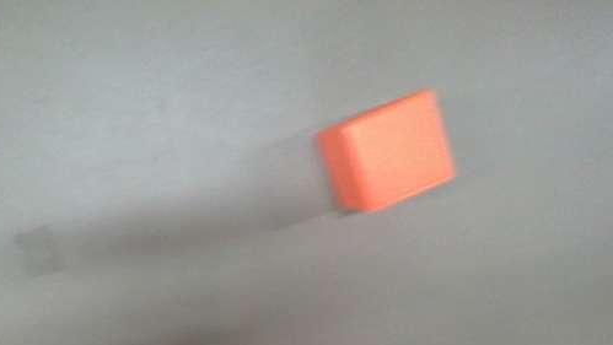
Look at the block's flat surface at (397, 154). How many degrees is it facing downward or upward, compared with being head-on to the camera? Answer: down by 1°
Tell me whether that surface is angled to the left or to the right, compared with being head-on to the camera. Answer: right
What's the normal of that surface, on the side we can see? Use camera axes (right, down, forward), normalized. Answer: [0.20, 0.04, -0.98]
